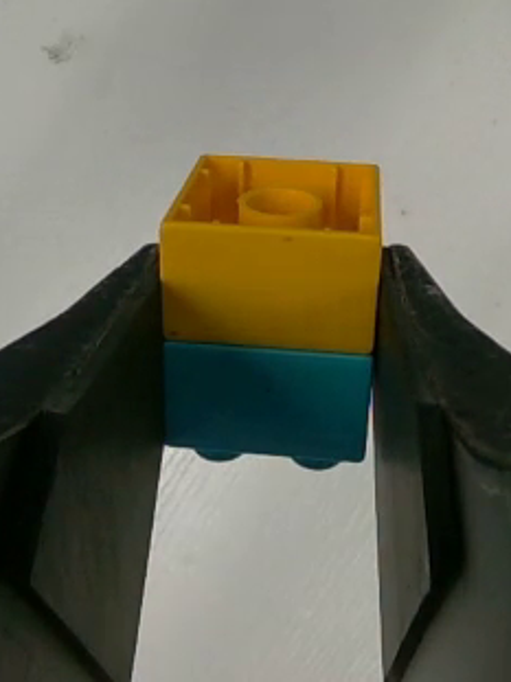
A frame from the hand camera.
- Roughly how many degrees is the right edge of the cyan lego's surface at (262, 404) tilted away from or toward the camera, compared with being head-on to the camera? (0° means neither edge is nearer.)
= toward the camera by 7 deg
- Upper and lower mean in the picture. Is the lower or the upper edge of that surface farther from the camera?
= the lower edge
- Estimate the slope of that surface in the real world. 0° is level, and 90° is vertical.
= 37 deg
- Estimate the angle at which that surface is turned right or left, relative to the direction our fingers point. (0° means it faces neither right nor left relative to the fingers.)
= left by 4 deg
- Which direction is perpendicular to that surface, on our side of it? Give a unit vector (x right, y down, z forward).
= (-0.10, 0.56, -0.82)
